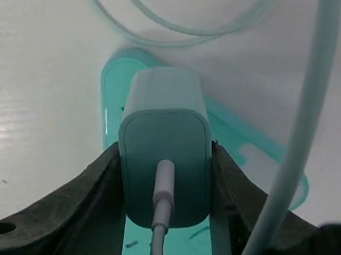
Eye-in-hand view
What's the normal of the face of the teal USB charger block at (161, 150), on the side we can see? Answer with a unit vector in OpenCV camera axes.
x=0.04, y=0.31, z=-0.95
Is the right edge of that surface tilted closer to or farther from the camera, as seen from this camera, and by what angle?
1 degree farther.
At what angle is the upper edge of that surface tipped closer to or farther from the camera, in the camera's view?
22 degrees closer.
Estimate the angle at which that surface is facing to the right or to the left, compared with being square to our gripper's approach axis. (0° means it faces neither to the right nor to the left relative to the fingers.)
6 degrees right.
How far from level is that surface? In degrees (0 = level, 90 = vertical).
8 degrees.
